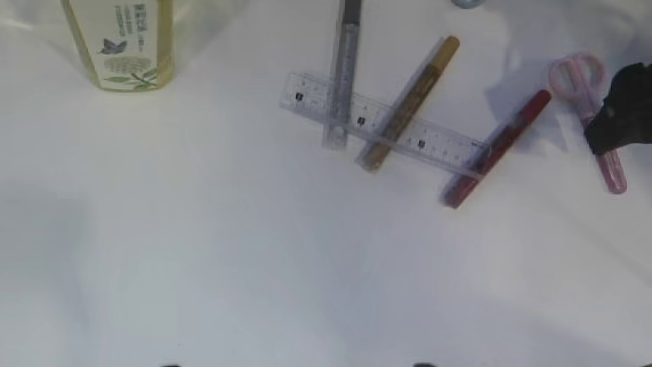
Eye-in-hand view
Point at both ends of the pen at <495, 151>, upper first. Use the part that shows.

<548, 91> and <448, 206>

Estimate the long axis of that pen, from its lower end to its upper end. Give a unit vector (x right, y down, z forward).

[0.65, -0.67, 0.36]

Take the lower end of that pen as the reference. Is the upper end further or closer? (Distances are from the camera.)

further

